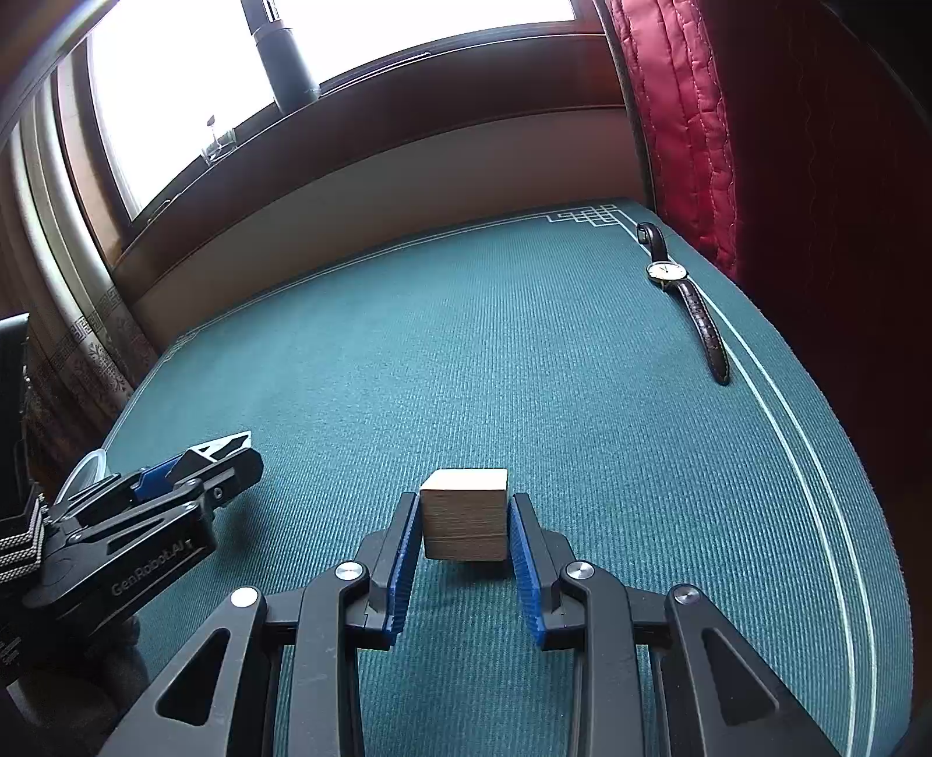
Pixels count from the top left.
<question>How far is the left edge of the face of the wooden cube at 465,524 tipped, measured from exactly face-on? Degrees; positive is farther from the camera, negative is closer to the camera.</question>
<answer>7</answer>
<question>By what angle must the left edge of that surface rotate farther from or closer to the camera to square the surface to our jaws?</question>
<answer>turn it 6° closer to the camera</answer>
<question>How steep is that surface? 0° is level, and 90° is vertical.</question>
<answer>51°</answer>
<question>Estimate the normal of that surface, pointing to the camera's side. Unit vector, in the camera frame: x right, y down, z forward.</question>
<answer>[-0.11, 0.05, -0.99]</answer>
